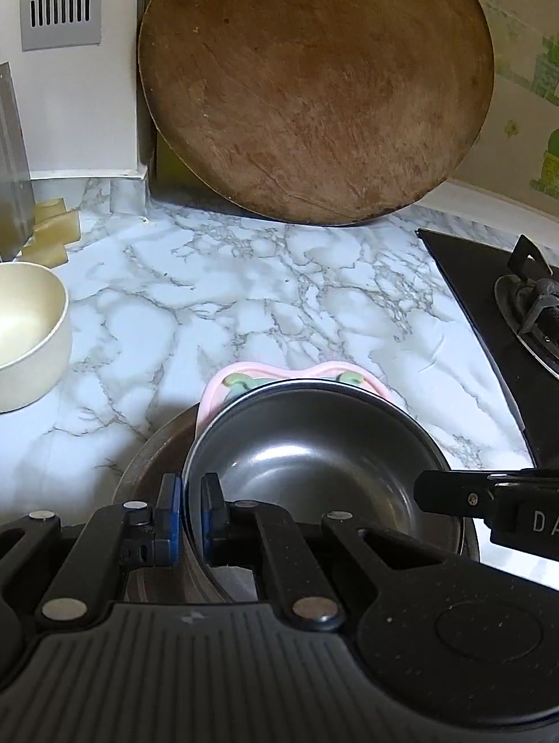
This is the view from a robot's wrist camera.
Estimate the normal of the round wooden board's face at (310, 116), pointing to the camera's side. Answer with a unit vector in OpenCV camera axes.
x=0.16, y=0.79, z=-0.59
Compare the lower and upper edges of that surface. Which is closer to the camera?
The upper edge.
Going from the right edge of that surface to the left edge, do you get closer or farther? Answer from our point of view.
Closer.
